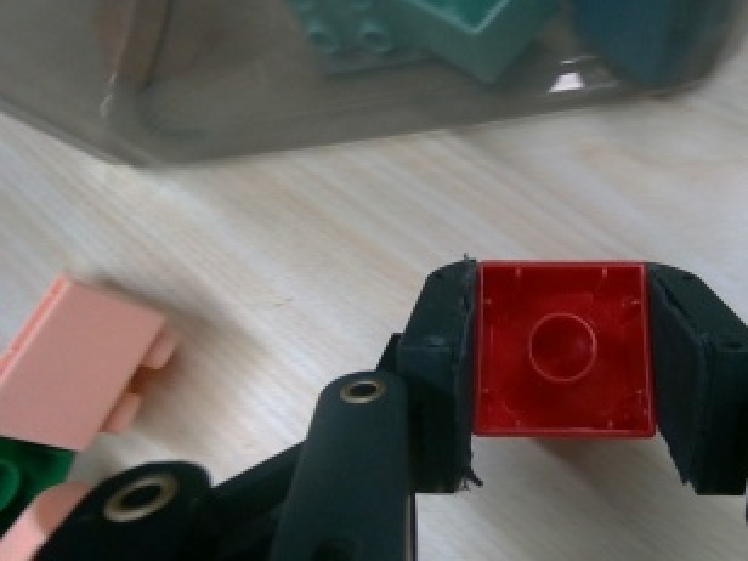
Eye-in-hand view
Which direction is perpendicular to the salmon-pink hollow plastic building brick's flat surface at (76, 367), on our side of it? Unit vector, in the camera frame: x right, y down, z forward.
[0.45, 0.08, -0.89]

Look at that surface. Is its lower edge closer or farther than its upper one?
Farther.

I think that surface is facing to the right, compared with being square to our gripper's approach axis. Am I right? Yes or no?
Yes.

